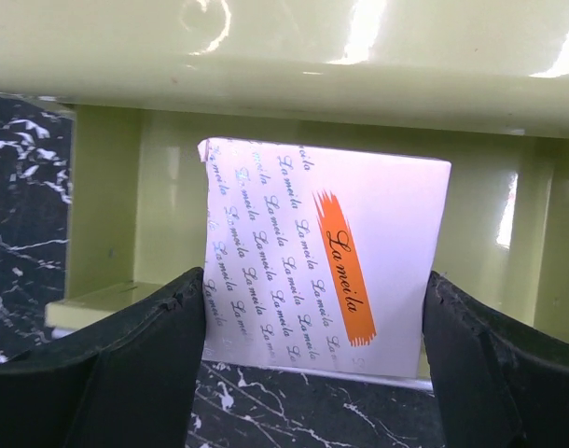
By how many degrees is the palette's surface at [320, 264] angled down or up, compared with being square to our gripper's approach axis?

up by 36°

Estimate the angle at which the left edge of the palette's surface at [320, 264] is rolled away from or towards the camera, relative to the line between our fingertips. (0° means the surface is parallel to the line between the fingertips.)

towards by 1°

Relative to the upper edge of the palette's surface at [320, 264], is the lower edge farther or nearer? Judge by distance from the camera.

farther

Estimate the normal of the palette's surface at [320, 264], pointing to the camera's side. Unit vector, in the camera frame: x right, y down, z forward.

x=-0.06, y=0.24, z=-0.97

